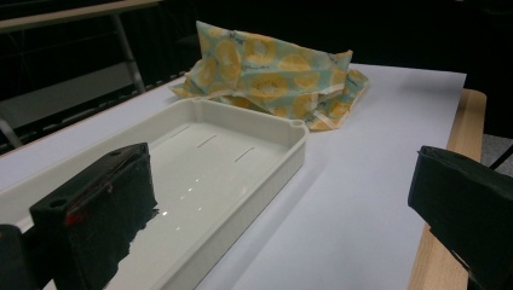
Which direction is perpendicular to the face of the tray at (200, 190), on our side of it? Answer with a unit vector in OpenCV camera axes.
x=-0.10, y=-0.82, z=-0.57
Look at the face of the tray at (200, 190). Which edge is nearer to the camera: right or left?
the right edge
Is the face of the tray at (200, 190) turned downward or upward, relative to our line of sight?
upward
